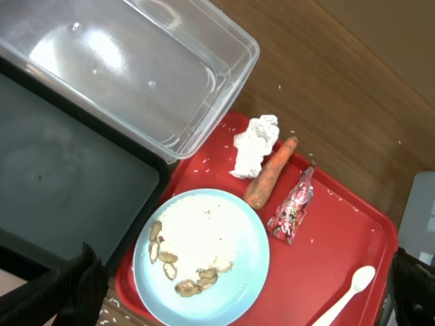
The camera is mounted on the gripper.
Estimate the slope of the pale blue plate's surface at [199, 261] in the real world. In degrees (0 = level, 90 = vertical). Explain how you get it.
Normal (right, down, forward): x=0.27, y=-0.14, z=-0.95
Up: x=0.28, y=-0.16, z=-0.95
Result: 1 degree
